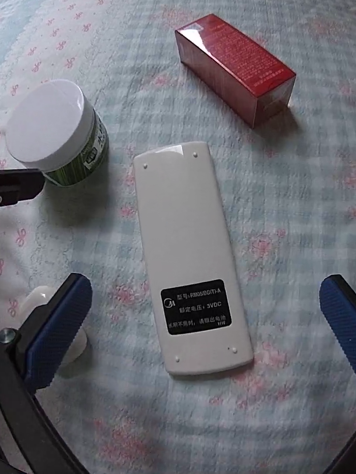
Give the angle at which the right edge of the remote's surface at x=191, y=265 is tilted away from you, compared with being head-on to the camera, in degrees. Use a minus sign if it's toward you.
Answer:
-6
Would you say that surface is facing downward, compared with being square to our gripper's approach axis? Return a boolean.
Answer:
False
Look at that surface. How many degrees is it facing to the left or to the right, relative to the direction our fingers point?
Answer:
To the left by 5°
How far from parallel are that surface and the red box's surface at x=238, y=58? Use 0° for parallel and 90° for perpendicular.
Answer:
2°
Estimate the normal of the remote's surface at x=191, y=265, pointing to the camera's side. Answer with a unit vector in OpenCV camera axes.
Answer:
[-0.16, -0.17, -0.97]
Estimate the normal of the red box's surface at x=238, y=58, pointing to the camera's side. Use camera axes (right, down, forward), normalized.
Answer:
[-0.18, -0.15, -0.97]
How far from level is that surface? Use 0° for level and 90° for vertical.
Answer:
3°
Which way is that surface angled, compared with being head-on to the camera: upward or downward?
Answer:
Upward
